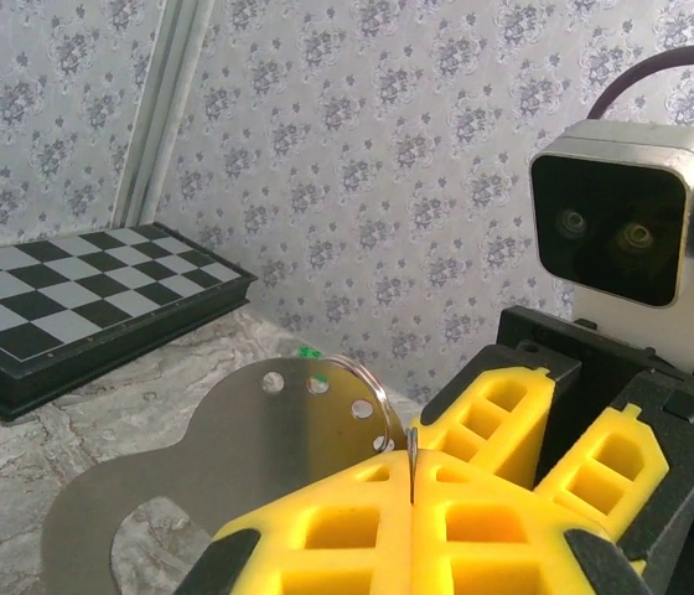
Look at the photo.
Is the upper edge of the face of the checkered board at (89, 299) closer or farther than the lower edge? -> farther
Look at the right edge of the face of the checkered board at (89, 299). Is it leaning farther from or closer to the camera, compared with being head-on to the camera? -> farther
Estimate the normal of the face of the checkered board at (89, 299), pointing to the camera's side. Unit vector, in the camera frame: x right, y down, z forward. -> (0.38, -0.84, -0.38)
